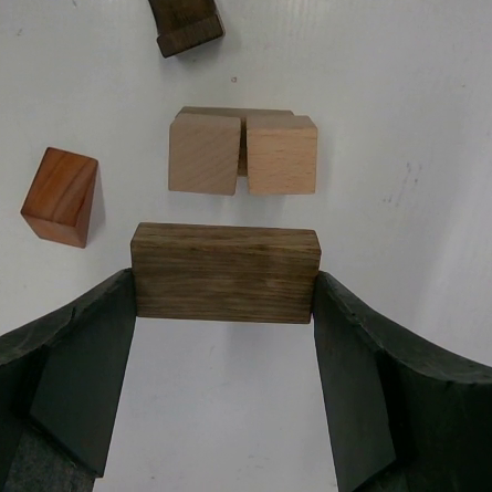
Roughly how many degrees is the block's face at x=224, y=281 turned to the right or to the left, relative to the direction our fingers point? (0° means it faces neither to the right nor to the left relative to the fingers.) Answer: 0°.
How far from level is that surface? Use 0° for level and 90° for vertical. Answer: 1°.
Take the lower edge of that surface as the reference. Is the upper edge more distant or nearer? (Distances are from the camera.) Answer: Nearer.
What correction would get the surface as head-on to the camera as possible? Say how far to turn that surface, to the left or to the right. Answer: Turn it 3° to the right.
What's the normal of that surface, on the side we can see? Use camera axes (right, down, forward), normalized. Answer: x=0.01, y=0.47, z=-0.88
